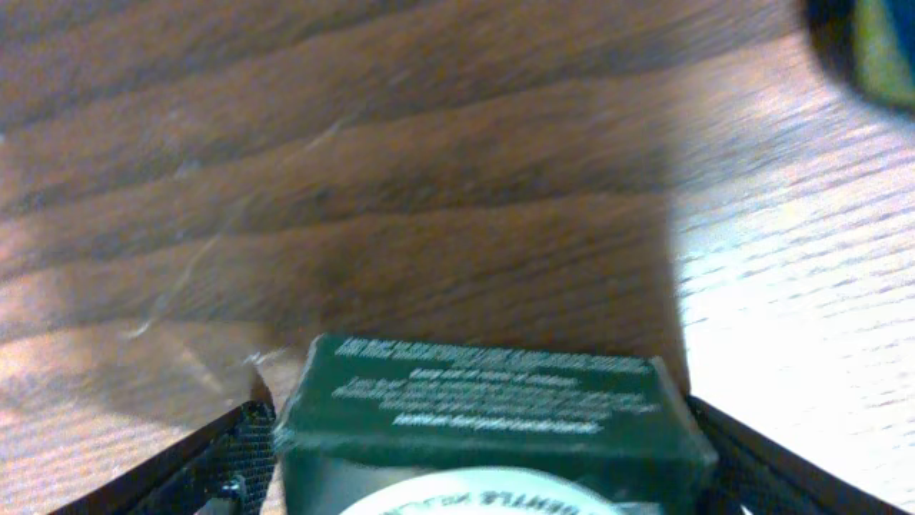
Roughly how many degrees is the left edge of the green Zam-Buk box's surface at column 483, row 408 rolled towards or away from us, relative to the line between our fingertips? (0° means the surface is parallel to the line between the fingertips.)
Towards by 3 deg.
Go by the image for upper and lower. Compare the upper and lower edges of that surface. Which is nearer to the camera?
Lower.
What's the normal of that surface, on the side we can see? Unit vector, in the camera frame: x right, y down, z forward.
x=0.07, y=-0.91, z=-0.40
